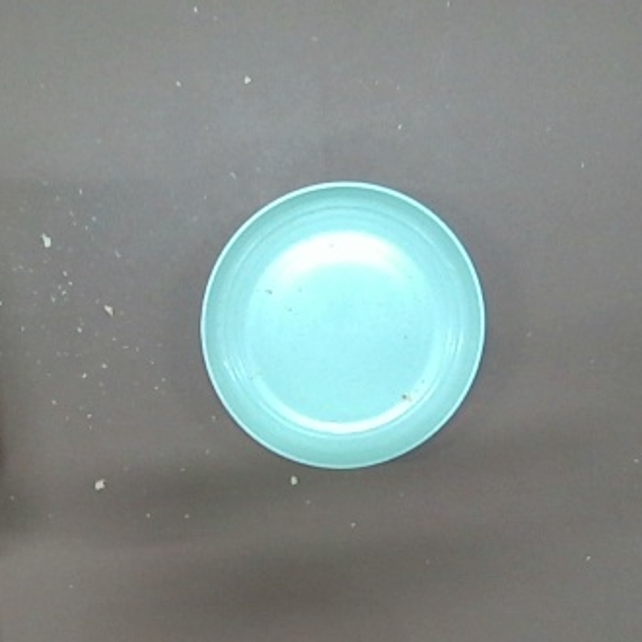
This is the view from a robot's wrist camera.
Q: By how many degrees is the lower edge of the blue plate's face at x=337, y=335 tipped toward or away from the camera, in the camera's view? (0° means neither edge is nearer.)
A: 5° away.
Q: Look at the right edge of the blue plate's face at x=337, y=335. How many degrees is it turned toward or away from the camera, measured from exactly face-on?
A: 1° away.
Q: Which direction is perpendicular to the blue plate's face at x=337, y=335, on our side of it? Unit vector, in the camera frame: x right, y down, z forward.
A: (0.00, 0.06, -1.00)
